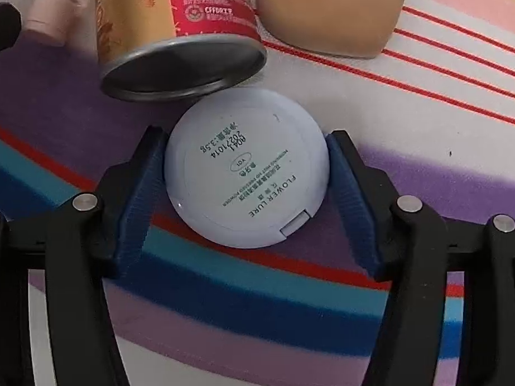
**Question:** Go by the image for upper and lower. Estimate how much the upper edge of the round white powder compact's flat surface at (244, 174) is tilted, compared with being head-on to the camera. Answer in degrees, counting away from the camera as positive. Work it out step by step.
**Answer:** Normal (right, down, forward): (-0.01, 0.09, -1.00)
Result: -2

